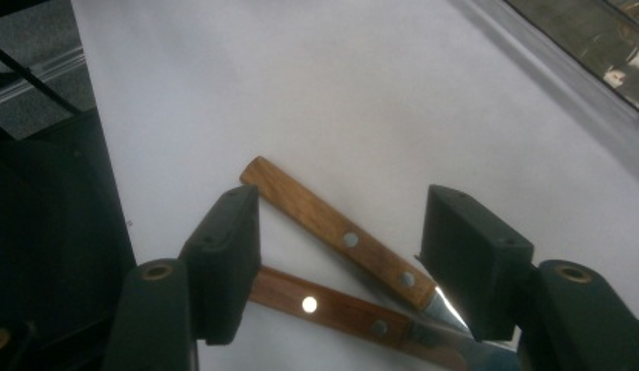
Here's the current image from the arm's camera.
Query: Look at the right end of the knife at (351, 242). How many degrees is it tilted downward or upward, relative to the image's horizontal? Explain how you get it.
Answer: Ends: right (470, 330); left (248, 165)
Result: Downward by 37 degrees.
